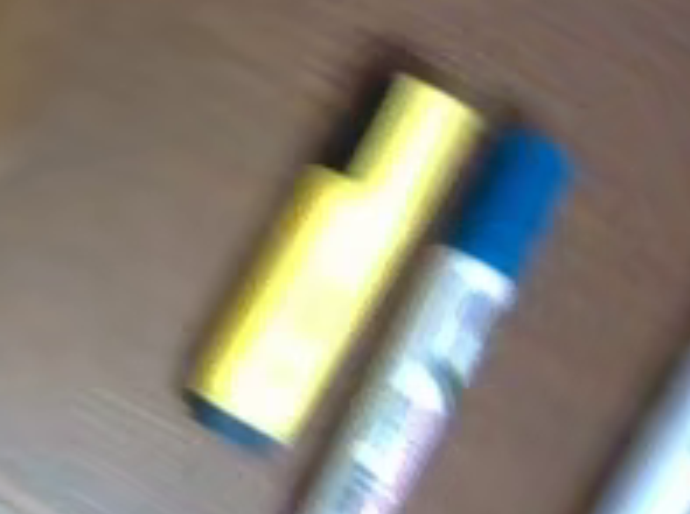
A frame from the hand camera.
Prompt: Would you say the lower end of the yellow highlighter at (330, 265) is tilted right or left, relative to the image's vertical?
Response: Left.

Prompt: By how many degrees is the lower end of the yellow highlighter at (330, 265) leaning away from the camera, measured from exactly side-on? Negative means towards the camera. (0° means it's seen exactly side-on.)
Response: -4

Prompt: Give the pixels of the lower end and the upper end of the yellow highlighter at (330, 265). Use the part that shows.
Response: (217, 433) and (445, 91)

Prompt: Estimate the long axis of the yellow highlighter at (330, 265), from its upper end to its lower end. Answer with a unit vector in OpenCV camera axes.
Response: [-0.52, 0.85, -0.07]

